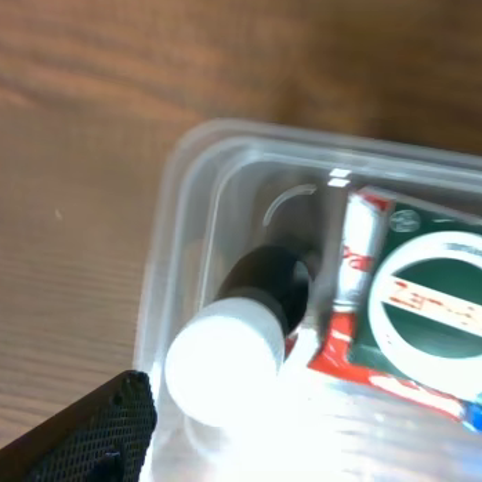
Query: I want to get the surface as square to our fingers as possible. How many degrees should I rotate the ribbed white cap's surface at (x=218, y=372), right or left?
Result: Turn it right by 3°.
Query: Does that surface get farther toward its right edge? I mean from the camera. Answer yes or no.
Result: No.
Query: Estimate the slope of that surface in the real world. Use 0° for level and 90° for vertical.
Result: 4°.
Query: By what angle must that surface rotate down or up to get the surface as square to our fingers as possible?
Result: Turn it down by 24°.
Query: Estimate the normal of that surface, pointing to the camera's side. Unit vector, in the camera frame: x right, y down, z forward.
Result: x=-0.20, y=0.05, z=-0.98
